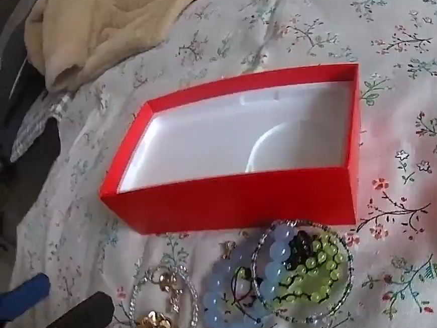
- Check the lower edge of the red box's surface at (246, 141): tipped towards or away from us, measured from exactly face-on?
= towards
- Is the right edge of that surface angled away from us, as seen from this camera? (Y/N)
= N
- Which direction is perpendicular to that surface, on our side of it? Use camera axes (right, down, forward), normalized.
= [-0.46, -0.55, -0.70]
